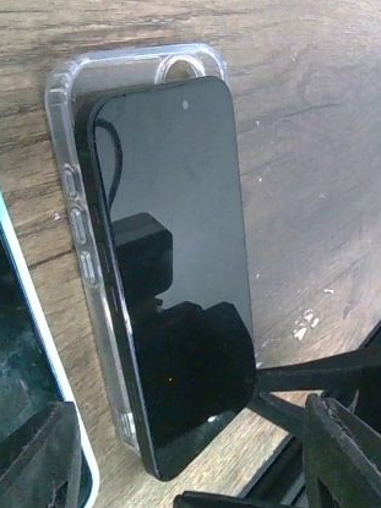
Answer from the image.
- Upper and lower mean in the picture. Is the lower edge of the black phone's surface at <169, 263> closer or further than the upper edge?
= Further.
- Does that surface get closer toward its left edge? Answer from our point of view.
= Yes.
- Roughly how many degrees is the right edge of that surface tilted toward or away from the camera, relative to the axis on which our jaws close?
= 50 deg away.
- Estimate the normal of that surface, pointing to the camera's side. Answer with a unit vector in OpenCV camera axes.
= (0.77, 0.13, -0.63)
